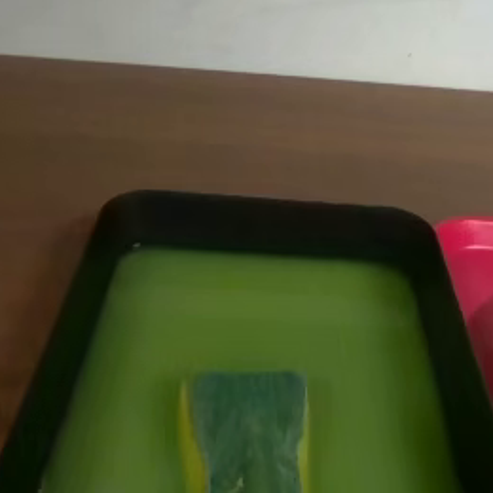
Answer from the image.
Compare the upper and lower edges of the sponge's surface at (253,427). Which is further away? upper
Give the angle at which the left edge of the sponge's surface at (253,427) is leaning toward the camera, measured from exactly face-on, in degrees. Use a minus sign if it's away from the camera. 4
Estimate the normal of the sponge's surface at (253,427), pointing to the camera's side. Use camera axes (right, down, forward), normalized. x=0.06, y=-0.78, z=-0.63
